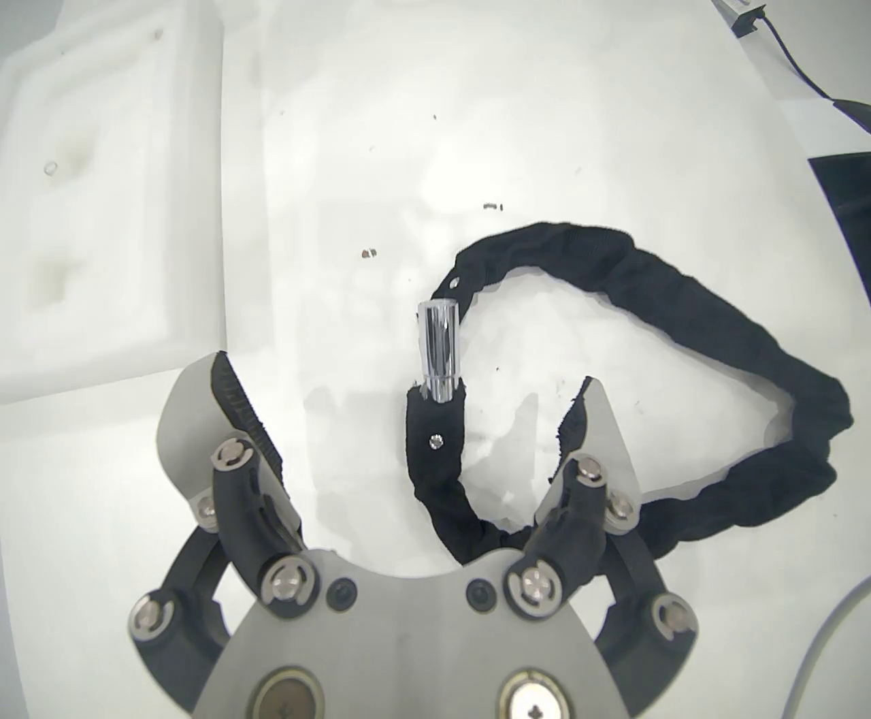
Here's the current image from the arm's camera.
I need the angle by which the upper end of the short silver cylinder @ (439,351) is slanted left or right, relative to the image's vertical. Left by 1 degree
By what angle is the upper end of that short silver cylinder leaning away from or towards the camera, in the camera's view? Towards the camera by 10 degrees
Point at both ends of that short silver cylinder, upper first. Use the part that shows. (438,298) and (440,403)
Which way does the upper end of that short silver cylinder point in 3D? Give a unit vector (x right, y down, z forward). x=-0.02, y=-0.98, z=-0.19
